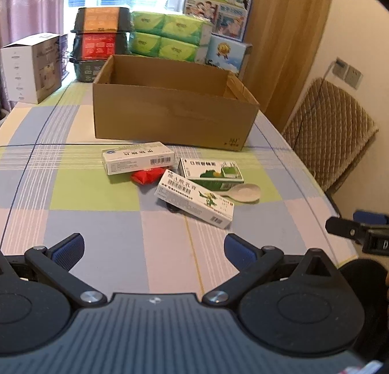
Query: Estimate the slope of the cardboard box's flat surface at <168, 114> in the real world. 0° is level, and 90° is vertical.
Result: 88°
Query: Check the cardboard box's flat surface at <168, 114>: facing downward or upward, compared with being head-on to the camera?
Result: Down
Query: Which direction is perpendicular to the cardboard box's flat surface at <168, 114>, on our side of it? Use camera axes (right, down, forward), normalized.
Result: x=0.13, y=0.78, z=-0.62
